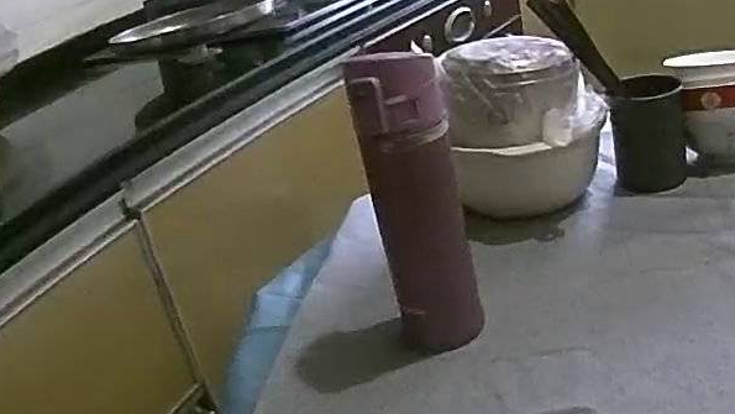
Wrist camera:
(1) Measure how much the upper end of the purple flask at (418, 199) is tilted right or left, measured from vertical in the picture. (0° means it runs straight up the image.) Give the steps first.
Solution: Ends: upper (384, 48); lower (454, 350)
Result: 13 degrees left
